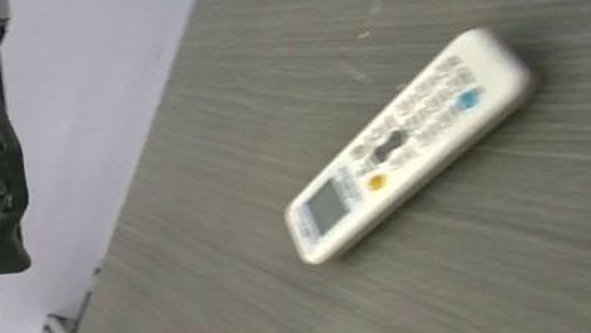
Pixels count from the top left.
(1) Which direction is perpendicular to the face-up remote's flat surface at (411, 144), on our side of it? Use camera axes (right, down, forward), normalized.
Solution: [-0.74, -0.28, -0.61]
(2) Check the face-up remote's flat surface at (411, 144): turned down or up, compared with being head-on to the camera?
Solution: Up.
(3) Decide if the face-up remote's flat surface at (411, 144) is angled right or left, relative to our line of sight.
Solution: Left.
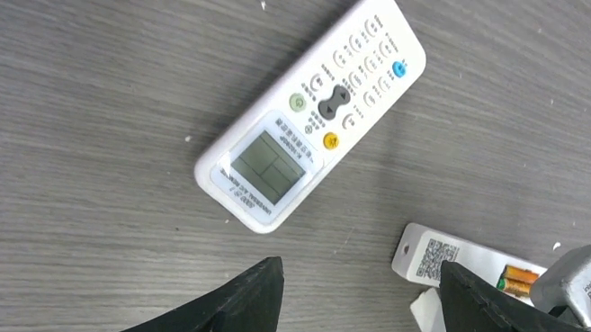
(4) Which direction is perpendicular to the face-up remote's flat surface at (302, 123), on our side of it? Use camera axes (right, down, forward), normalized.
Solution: [0.32, 0.15, -0.93]
